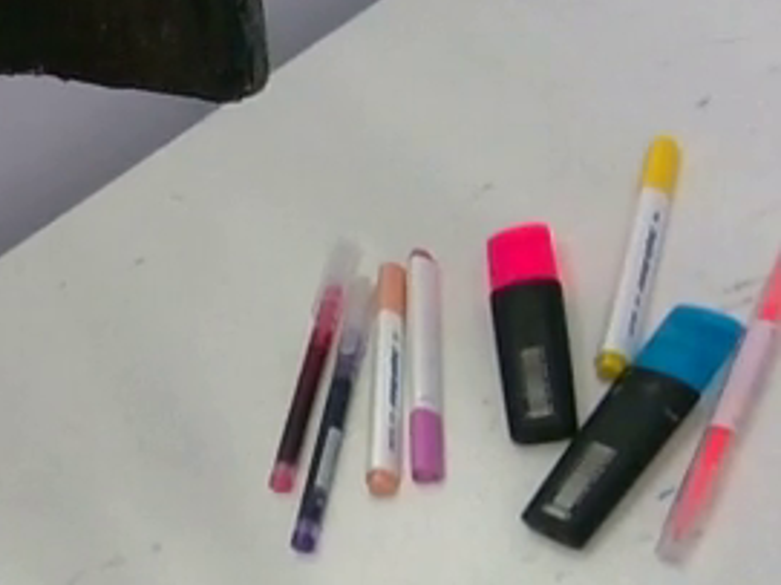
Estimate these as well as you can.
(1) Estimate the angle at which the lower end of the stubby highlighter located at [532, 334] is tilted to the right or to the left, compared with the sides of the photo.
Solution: 8 degrees to the right.
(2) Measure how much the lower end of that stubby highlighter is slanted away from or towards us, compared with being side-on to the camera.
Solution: 35 degrees towards us.
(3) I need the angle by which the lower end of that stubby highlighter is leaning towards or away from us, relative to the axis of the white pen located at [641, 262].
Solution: 1 degree away from us.
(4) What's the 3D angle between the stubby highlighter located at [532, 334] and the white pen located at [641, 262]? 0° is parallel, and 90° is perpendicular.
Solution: 17 degrees.
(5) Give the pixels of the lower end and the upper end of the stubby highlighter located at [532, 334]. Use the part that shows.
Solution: [547, 443] and [517, 226]
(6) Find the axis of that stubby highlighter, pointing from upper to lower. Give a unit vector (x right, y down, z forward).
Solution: x=0.05, y=0.79, z=-0.61
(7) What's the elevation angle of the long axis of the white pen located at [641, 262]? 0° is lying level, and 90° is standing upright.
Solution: 2 degrees.
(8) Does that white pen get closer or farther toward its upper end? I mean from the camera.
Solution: Farther.
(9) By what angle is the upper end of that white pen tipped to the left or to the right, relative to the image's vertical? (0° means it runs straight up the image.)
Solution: 13 degrees to the right.
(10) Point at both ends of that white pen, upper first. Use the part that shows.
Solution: [671, 136] and [612, 382]
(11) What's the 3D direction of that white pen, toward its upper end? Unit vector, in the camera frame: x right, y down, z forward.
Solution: x=0.24, y=-0.77, z=0.59
